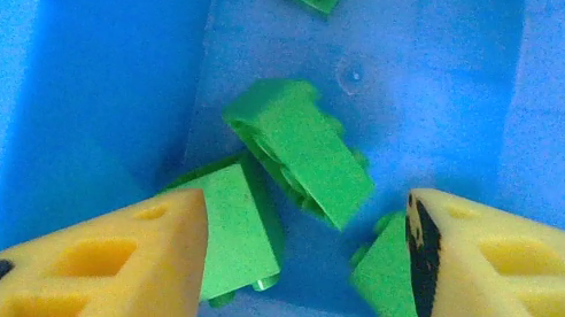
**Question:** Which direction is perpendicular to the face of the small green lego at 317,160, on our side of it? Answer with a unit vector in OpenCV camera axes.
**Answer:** [0.17, 0.06, -0.98]

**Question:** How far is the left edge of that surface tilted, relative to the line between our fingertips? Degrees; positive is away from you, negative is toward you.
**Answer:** -13

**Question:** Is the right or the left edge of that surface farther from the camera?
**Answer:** Right

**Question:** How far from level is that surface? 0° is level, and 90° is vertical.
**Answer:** 15 degrees

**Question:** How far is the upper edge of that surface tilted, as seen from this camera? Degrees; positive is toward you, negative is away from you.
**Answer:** 4

